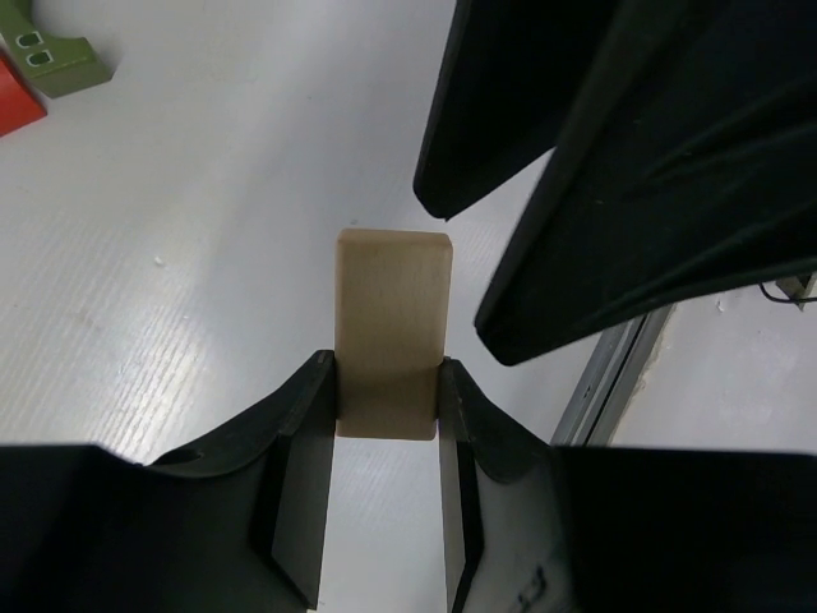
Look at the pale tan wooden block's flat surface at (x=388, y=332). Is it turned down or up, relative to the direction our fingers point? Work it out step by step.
Normal (right, down, forward): x=0.05, y=0.33, z=-0.94
Fingers: x=0.01, y=-0.77, z=0.64
Result: up
